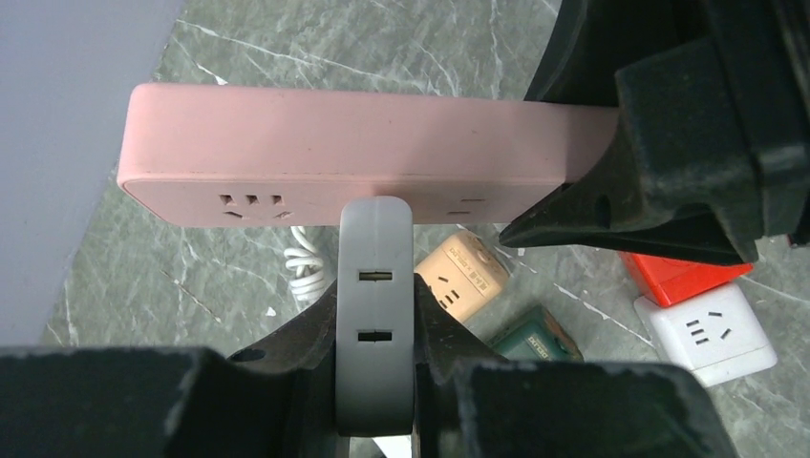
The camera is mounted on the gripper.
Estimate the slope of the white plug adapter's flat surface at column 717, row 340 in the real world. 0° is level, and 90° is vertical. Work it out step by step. Normal (right, down, forward): (-0.28, 0.01, -0.96)
Up: (-0.29, 0.02, -0.96)
Result: 1 degree
